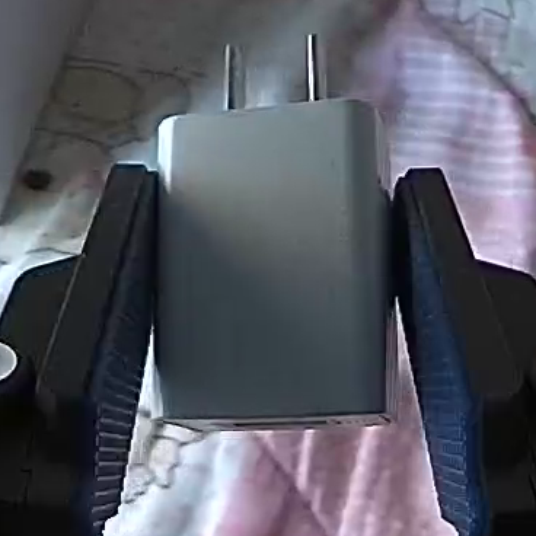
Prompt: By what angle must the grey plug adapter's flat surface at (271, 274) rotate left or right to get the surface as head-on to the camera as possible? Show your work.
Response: Normal (right, down, forward): (-0.22, -0.13, -0.97)
Result: turn it right by 12°

